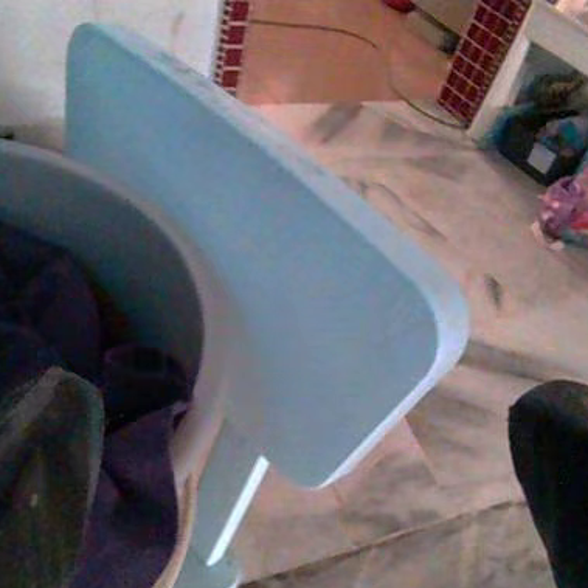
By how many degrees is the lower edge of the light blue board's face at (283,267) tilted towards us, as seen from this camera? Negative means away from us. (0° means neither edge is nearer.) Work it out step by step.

Normal (right, down, forward): [-0.67, 0.20, -0.72]
Result: -13

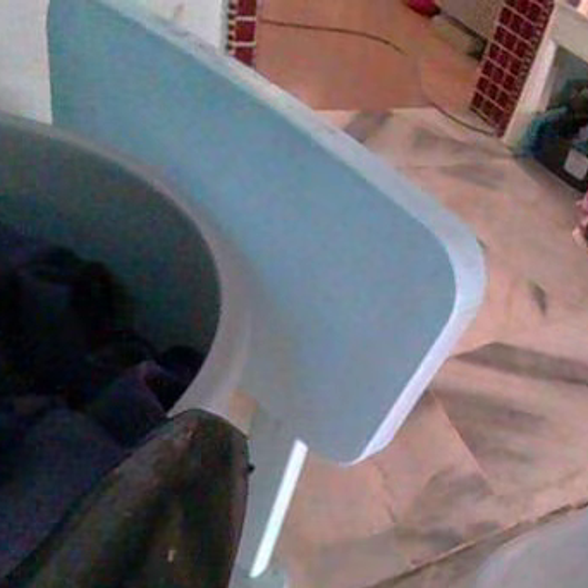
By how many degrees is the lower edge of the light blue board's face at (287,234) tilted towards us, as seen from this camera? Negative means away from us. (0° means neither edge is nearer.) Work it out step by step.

Normal (right, down, forward): [-0.69, 0.20, -0.69]
Result: -11

